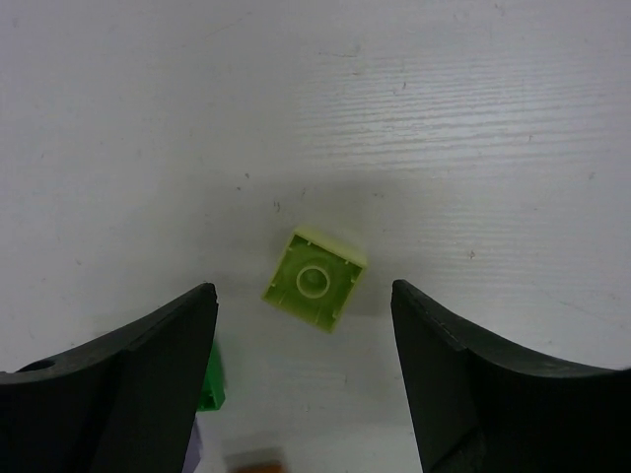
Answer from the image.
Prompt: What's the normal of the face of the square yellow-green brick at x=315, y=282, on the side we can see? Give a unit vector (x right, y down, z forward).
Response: [-0.12, 0.17, -0.98]

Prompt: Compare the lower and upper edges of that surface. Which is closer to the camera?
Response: Upper.

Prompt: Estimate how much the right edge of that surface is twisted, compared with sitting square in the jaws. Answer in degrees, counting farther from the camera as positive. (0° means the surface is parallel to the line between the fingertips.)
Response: -6

